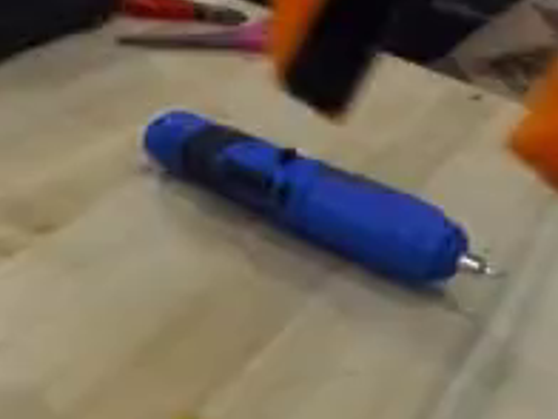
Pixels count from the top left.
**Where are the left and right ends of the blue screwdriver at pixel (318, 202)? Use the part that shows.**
(147, 127) and (491, 277)

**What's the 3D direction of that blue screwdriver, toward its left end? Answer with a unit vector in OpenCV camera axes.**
(-0.85, -0.38, 0.36)

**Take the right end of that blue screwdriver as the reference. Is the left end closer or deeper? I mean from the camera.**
Deeper.

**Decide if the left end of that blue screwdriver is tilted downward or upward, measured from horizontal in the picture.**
Upward.

